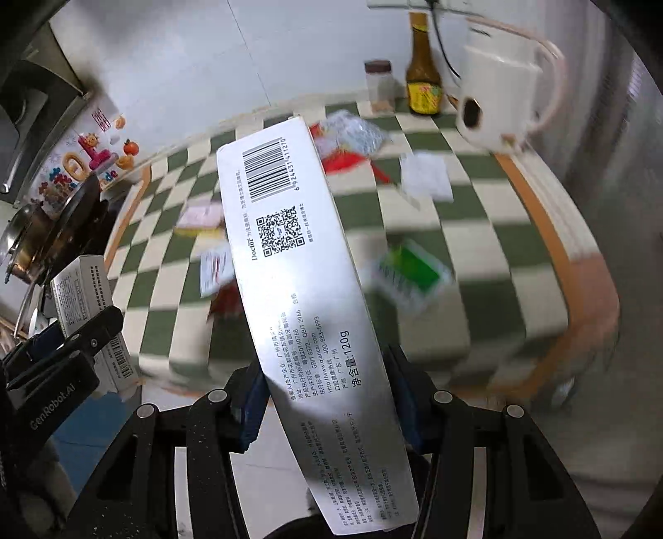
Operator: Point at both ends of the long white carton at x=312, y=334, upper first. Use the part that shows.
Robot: x=256, y=126 and x=381, y=533
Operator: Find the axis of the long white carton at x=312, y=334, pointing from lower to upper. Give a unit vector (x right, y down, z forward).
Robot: [-0.29, -0.94, 0.17]
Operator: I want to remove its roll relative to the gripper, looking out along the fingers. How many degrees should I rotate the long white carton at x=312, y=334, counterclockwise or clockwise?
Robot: turn it 18 degrees clockwise
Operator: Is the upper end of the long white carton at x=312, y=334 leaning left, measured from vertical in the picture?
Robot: yep
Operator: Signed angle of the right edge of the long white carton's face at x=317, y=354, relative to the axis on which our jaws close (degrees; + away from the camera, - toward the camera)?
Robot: -5
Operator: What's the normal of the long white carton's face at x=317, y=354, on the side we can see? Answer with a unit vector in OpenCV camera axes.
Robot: [-0.08, -0.16, -0.98]
